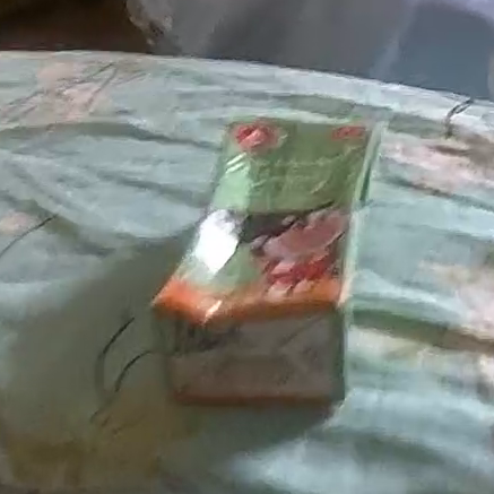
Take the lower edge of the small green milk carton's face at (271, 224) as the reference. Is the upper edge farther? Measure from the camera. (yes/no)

yes

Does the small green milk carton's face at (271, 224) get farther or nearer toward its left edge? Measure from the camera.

farther

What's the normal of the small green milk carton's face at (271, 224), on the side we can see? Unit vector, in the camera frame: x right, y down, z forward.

(-0.20, -0.75, -0.63)

